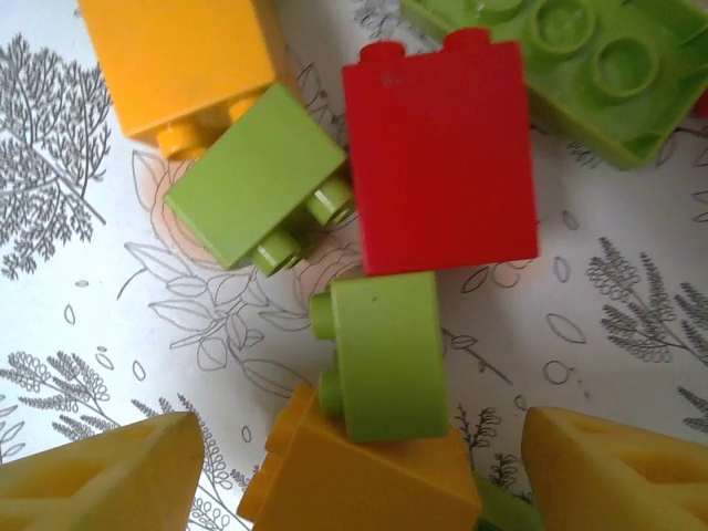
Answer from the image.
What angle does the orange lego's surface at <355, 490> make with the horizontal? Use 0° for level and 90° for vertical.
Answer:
1°
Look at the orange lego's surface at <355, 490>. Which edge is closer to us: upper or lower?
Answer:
the upper edge
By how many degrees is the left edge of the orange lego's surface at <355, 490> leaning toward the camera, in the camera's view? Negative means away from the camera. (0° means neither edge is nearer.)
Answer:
-5
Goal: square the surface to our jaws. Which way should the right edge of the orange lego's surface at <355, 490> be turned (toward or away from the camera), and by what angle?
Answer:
turn it 4° away from the camera
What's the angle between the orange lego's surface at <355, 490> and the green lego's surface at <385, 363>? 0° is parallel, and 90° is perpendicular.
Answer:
2°
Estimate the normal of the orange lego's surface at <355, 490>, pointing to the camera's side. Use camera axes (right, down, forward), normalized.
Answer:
(-0.07, 0.07, -0.99)
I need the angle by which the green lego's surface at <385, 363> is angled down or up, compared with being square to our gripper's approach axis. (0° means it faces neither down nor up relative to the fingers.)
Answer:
21° up
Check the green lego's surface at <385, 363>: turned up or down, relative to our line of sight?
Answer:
down
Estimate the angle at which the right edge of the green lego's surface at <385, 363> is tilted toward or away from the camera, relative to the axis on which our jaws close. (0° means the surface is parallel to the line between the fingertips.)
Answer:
6° toward the camera
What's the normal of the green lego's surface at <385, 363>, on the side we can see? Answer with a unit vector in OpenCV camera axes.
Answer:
(-0.11, 0.08, -0.99)
